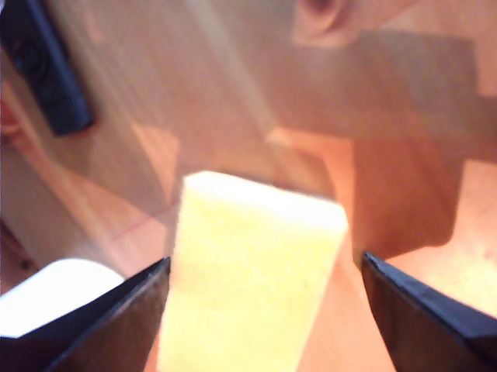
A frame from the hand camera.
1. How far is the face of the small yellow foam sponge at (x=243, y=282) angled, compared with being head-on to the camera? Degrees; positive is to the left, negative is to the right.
18
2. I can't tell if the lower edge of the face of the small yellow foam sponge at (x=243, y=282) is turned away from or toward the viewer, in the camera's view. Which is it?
away from the viewer
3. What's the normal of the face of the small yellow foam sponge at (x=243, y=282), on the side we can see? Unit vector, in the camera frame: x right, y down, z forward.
x=-0.25, y=0.29, z=-0.92
